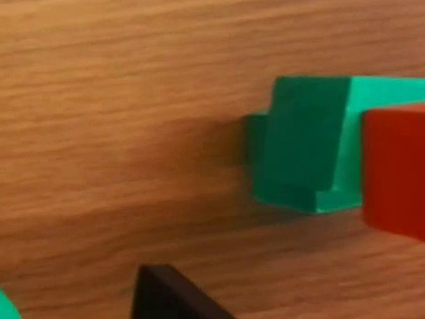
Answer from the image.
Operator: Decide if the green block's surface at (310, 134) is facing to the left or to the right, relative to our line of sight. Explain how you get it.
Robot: Normal (right, down, forward): x=-0.89, y=-0.07, z=-0.45
Result: To the left.
